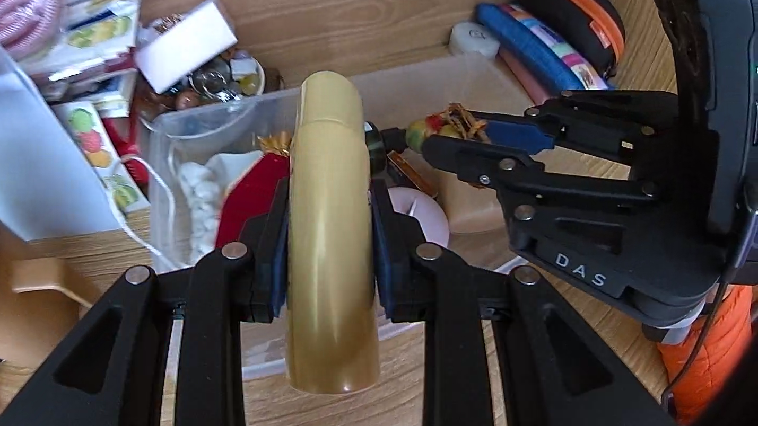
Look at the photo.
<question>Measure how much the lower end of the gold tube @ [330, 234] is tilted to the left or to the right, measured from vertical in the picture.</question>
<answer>Right by 1 degree</answer>
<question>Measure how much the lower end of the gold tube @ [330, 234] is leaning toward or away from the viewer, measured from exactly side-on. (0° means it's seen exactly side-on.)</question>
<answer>Toward by 14 degrees</answer>
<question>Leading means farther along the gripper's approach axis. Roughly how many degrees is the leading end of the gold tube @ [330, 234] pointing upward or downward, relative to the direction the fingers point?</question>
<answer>Up by 41 degrees</answer>
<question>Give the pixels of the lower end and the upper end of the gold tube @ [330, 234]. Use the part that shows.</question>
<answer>[335, 393] and [327, 71]</answer>
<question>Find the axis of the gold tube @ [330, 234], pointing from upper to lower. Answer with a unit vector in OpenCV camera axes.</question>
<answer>(0.08, 0.96, -0.25)</answer>
